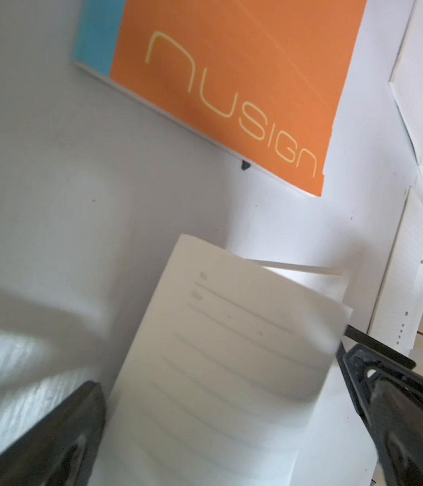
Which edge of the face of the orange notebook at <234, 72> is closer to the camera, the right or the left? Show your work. Normal (right, down, forward): x=0.61, y=0.19, z=-0.77
Result: the left edge
